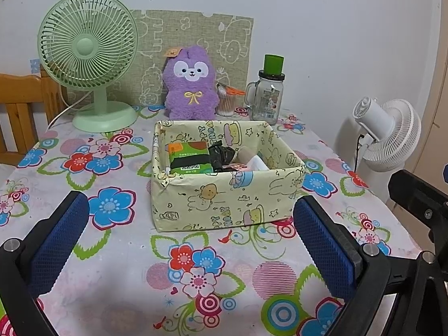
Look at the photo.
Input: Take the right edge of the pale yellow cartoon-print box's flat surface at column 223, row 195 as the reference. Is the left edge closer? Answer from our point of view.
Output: yes
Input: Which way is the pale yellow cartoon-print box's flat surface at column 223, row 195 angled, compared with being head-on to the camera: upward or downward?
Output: downward
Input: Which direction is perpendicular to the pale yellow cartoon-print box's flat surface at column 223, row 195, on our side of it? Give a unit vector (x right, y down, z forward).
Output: [0.26, 0.59, -0.77]
